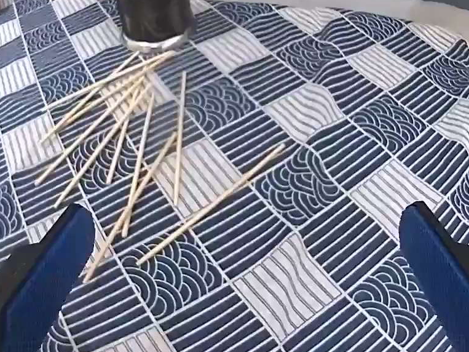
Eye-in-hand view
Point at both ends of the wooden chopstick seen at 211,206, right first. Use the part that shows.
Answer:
285,144 and 136,264
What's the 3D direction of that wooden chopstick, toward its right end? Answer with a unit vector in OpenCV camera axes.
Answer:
(0.72, -0.59, 0.36)
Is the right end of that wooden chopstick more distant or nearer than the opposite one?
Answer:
more distant
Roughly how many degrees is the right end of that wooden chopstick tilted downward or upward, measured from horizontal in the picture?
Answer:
39° upward
